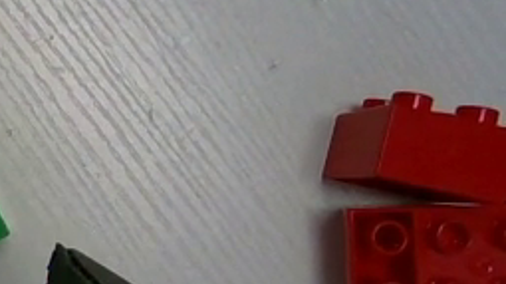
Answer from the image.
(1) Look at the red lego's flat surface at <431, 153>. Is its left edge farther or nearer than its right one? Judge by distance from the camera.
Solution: Nearer
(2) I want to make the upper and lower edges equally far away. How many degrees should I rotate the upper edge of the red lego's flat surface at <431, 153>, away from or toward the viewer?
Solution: Turn it 4° toward the viewer
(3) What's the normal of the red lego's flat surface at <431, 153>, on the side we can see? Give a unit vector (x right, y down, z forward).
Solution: [0.34, -0.08, -0.94]
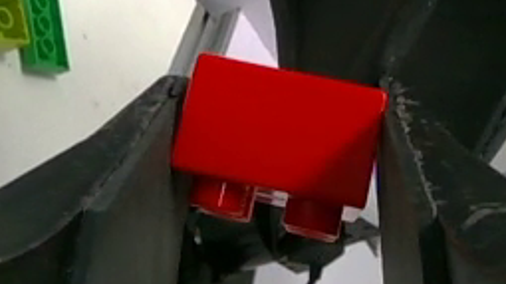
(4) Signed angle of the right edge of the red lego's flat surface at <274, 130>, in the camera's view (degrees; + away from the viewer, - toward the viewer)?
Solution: -1
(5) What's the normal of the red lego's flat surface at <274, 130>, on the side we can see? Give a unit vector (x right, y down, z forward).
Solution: [-0.04, -0.04, -1.00]
